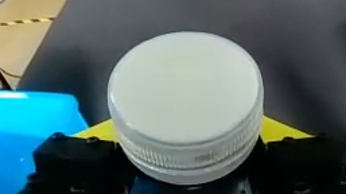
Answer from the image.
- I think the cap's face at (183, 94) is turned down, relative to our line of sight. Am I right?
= no
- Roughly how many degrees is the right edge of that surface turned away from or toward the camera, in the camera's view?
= toward by 4 degrees
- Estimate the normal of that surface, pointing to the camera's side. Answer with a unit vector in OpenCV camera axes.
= (-0.08, -0.51, -0.86)
